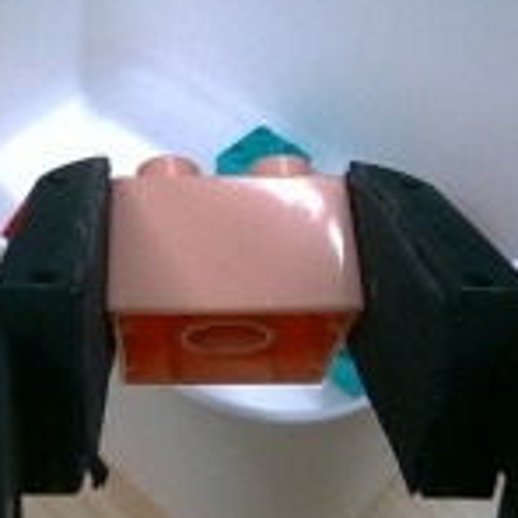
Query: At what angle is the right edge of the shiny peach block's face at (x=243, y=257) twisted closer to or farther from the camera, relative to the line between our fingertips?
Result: 2° farther from the camera.
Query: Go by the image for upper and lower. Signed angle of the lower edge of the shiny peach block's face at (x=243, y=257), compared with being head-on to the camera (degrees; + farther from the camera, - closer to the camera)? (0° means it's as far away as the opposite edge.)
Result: -28
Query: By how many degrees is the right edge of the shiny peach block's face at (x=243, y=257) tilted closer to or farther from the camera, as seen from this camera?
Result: 8° farther from the camera.
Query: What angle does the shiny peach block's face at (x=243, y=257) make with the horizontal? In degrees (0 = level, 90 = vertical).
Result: 10°.
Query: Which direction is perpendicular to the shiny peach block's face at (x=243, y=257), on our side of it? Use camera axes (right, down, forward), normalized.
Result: [0.14, -0.47, -0.87]
